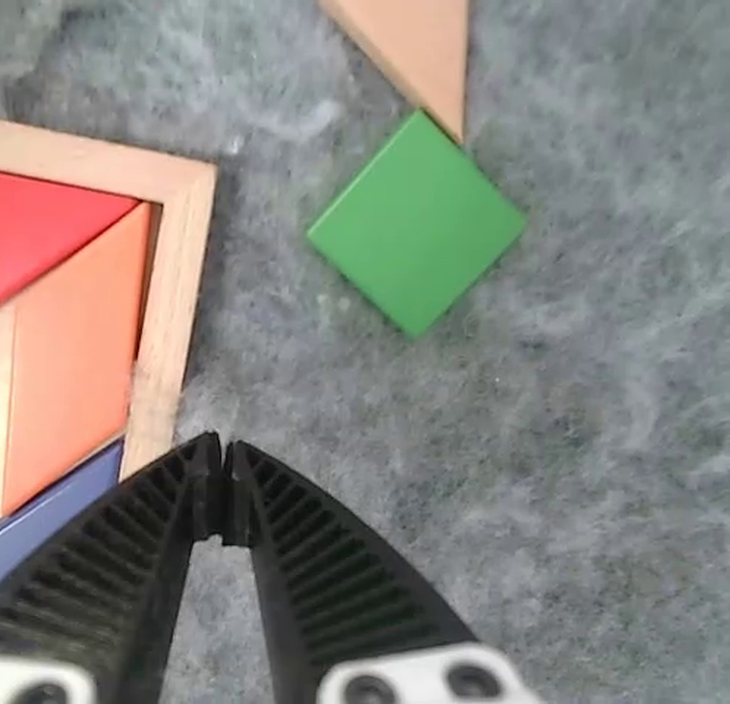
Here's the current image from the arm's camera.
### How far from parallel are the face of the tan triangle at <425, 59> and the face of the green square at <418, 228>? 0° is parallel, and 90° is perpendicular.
2°

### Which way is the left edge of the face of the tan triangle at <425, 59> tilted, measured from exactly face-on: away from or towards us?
Towards us

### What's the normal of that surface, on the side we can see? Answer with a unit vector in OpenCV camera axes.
[0.19, 0.22, -0.95]

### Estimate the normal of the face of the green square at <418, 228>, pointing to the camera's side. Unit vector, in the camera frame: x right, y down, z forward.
[0.20, 0.19, -0.96]

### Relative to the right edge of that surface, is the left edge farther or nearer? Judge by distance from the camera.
Nearer

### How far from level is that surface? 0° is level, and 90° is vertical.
2°

